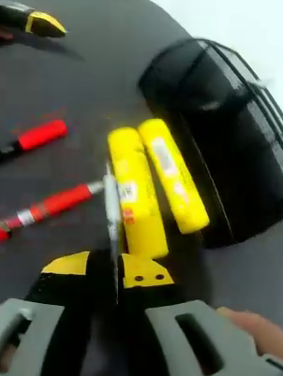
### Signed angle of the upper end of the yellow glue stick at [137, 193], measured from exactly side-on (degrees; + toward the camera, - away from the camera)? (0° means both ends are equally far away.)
-15

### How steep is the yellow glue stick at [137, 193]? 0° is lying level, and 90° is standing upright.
1°.

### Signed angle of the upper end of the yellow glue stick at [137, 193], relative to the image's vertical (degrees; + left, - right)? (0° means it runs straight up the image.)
11

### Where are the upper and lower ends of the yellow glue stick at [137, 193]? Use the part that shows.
[123, 127] and [150, 259]

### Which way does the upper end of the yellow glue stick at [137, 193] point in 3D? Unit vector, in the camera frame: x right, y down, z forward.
(-0.20, -0.95, 0.25)

